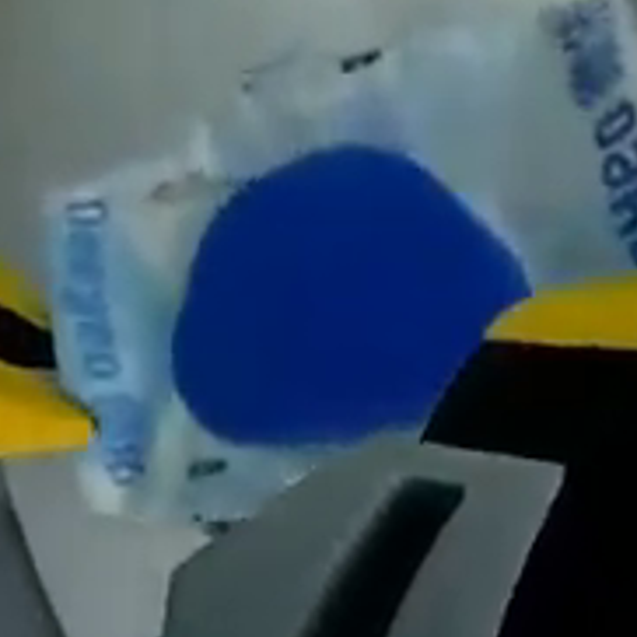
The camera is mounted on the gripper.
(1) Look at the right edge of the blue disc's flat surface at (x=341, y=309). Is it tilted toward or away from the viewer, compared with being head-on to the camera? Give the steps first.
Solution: Normal (right, down, forward): [-0.64, -0.13, -0.76]
Result: toward
